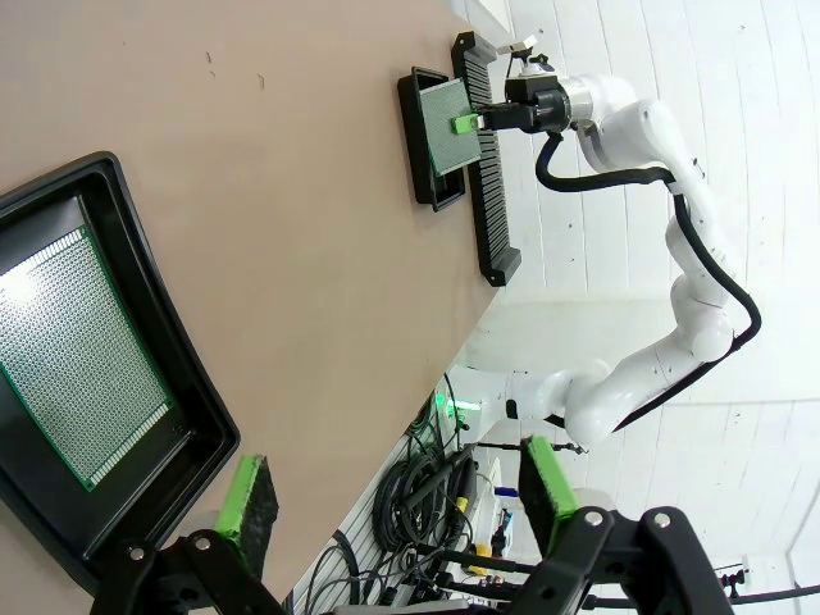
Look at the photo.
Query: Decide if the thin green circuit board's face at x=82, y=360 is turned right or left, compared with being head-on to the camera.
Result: right
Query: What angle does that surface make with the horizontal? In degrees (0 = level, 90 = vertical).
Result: 1°
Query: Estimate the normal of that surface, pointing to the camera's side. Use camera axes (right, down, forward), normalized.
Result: (0.91, -0.01, -0.41)
